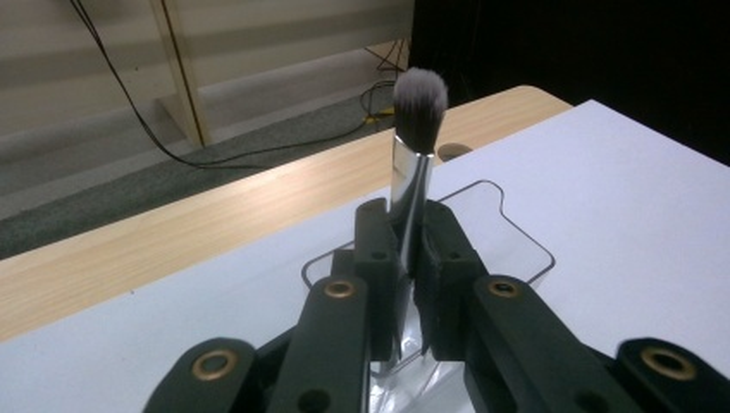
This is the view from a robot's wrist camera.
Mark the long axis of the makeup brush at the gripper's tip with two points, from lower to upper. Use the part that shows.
[400, 270] and [424, 69]

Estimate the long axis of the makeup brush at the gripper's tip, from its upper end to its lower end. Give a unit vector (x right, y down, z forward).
[-0.06, 0.90, 0.43]

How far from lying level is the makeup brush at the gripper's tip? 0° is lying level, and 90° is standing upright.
71 degrees

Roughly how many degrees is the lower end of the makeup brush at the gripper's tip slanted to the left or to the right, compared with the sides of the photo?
7 degrees left

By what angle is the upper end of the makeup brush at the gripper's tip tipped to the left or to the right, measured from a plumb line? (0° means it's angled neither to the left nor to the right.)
6 degrees left

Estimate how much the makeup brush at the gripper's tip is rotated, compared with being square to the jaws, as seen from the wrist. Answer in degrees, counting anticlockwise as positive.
-4

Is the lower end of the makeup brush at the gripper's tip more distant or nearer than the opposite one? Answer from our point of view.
more distant

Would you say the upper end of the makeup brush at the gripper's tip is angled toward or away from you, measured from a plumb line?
away

